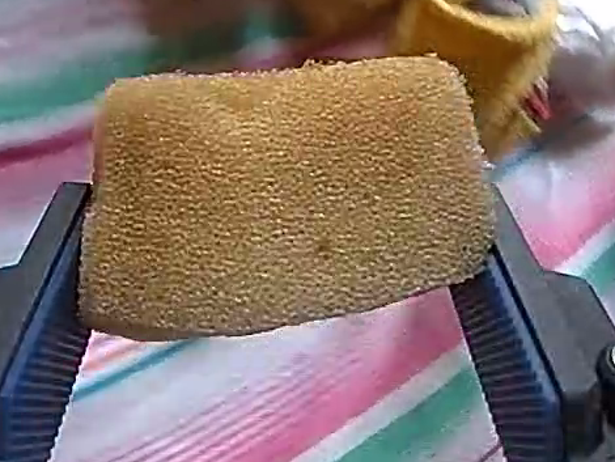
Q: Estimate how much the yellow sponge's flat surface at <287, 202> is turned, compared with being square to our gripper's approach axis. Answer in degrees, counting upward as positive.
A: 40
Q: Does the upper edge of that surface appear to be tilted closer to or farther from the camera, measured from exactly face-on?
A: Farther
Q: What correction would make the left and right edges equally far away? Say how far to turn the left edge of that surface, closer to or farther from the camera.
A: Turn it 5 deg farther from the camera
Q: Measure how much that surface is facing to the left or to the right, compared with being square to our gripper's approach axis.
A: 4 deg right
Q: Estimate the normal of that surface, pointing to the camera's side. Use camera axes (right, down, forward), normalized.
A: (0.11, -0.12, -0.99)
